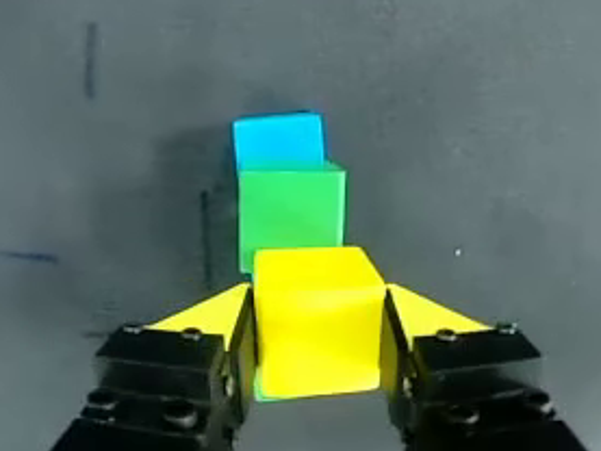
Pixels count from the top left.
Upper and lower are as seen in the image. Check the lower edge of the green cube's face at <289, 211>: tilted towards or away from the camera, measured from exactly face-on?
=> away
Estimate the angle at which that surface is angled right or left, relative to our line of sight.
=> 3 deg right
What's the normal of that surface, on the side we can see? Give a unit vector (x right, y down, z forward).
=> x=0.08, y=0.24, z=-0.97
